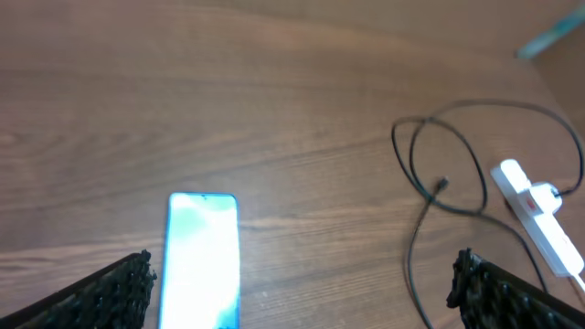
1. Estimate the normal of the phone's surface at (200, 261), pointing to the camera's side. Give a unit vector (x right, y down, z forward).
[0.34, -0.42, -0.84]
